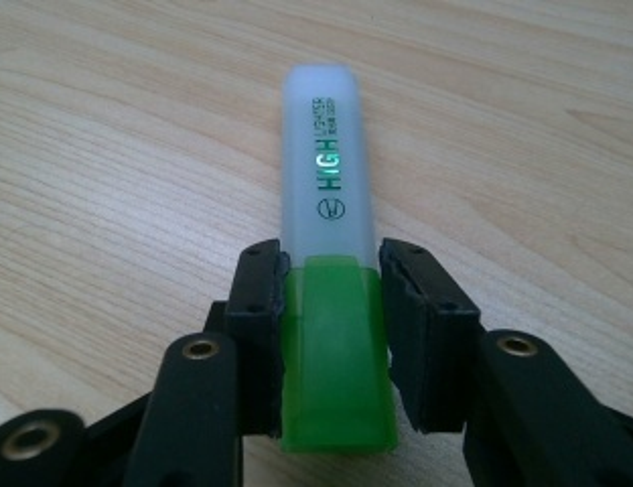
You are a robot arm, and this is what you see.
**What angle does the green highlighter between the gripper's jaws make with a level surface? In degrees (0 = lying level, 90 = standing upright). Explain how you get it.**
Ends: upper 321,64; lower 341,452
Axis, lower to upper (right, down, forward): x=-0.03, y=-0.86, z=0.52
Up: x=0.04, y=-0.48, z=-0.88
Result: 2°

